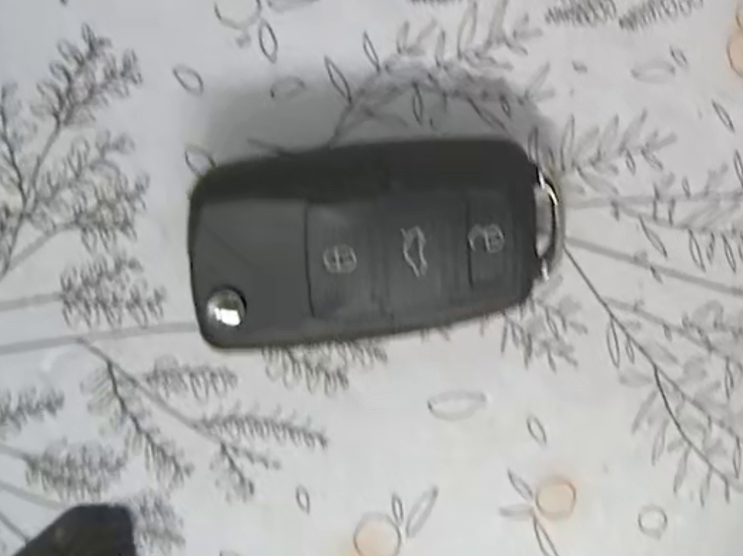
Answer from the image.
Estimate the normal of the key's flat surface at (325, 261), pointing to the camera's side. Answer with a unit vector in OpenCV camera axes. (0.02, 0.35, -0.94)
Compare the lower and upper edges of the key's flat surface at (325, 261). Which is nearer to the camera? upper
